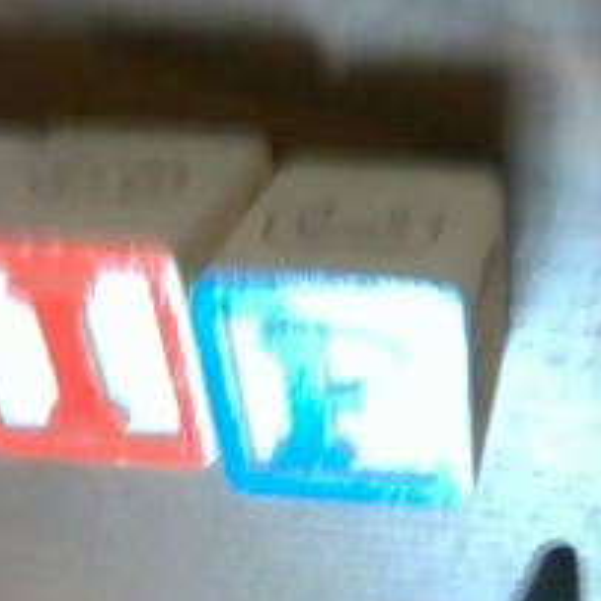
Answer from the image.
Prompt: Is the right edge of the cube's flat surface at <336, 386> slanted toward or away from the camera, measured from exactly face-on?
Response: toward

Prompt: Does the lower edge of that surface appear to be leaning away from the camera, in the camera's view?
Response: yes

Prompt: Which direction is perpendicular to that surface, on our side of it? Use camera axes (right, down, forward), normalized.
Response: (-0.30, 0.51, -0.81)

